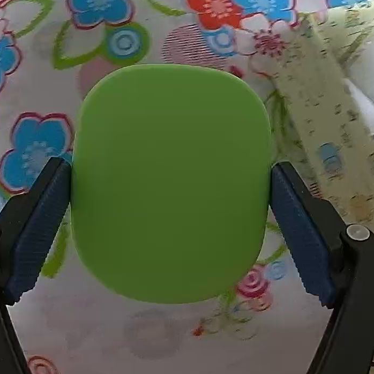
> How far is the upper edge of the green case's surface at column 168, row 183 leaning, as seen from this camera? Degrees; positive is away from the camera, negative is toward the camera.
-6
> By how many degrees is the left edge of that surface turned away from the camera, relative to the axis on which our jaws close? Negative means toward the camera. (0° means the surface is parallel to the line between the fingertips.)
2
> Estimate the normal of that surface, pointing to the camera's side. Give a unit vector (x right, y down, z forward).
x=0.04, y=0.12, z=-0.99
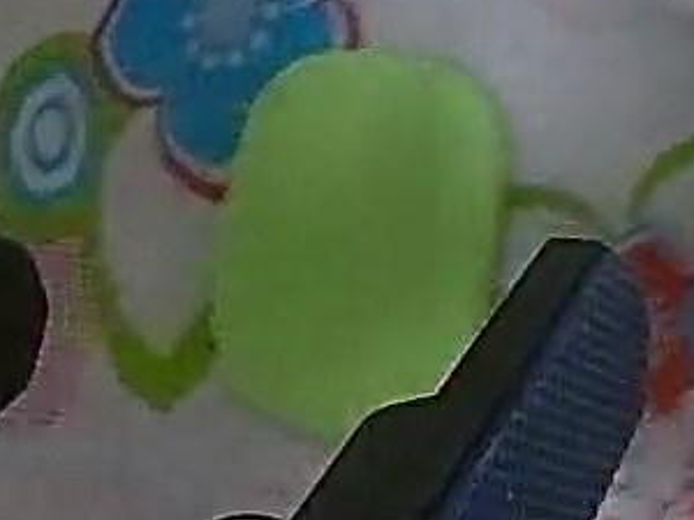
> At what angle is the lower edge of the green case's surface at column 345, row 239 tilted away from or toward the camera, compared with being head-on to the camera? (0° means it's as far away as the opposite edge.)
15° toward the camera
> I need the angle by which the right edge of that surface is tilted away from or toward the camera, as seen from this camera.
28° toward the camera
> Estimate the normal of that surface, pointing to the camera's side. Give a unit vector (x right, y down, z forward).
x=-0.46, y=-0.22, z=-0.86
